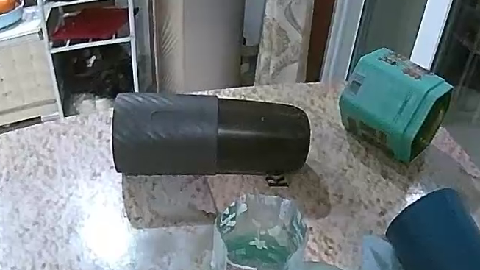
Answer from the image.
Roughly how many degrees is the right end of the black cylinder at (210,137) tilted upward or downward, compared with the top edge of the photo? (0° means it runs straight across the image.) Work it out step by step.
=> Ends: right (309,142); left (111,137)
Result: down by 2°
